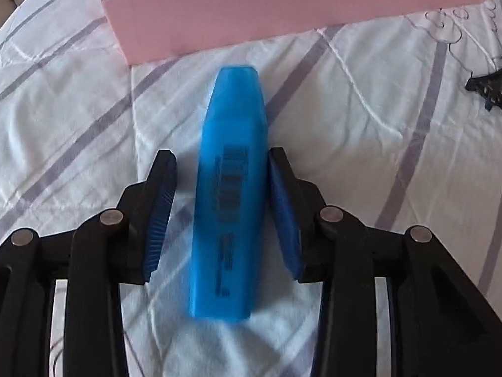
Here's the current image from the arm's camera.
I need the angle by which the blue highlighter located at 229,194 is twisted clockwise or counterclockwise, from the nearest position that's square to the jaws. CW by 7°
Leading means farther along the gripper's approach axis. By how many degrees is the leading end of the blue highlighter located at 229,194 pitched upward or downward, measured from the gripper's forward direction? Up by 46°
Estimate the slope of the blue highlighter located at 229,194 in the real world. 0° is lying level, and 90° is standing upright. 10°
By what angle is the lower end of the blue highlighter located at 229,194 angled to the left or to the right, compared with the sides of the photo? Left by 5°
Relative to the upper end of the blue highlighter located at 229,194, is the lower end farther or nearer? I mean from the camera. Nearer
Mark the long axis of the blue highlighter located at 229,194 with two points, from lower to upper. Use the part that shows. 218,320 and 239,65
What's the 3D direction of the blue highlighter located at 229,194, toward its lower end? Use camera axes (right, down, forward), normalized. [-0.05, 0.99, -0.16]
